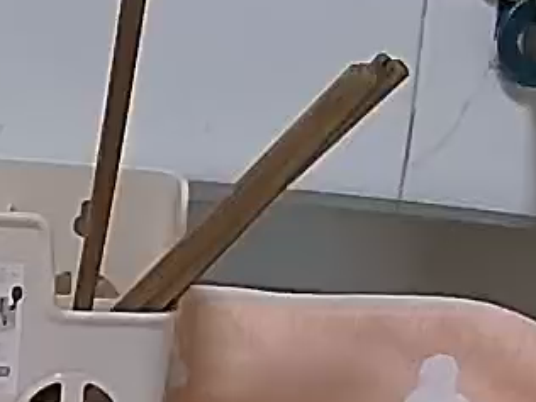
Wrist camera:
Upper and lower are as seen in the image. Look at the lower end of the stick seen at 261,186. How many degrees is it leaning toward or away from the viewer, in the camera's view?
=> 30° away
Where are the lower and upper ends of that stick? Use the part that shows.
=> 128,318 and 392,52
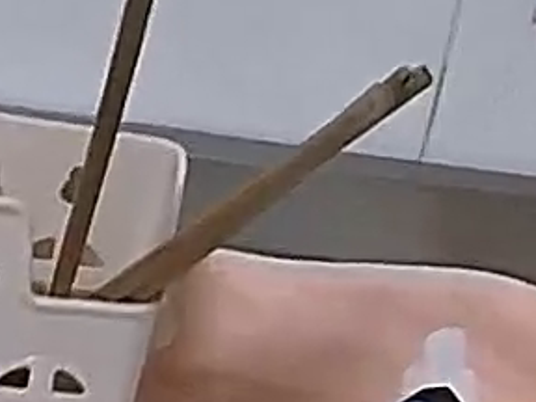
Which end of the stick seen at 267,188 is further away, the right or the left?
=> left
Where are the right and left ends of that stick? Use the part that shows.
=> 424,65 and 104,307
